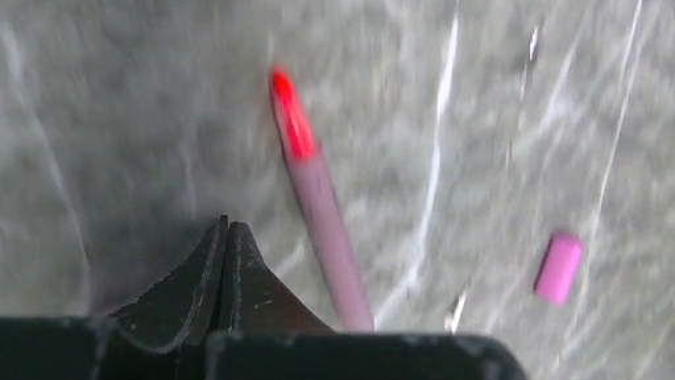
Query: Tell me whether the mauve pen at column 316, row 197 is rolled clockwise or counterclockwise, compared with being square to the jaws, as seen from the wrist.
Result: CCW
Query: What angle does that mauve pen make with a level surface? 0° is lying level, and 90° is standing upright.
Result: 3°
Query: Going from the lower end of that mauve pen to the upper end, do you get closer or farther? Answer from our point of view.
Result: Closer
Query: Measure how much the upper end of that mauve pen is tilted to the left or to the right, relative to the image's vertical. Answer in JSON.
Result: {"direction": "left", "degrees": 18}
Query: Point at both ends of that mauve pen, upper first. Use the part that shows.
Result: column 274, row 68 and column 360, row 333
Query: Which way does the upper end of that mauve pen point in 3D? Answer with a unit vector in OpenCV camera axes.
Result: x=-0.22, y=-0.76, z=-0.62
